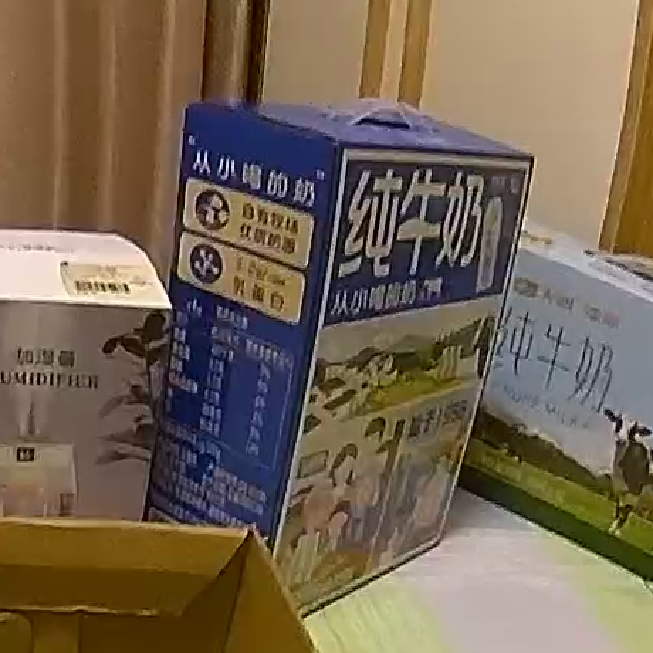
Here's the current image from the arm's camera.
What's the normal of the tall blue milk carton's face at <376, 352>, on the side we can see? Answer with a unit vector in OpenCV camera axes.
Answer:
[0.80, 0.31, -0.51]
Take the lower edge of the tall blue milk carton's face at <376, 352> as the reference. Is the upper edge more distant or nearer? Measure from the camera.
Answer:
Nearer.
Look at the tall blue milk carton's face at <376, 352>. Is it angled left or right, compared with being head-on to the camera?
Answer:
Right.
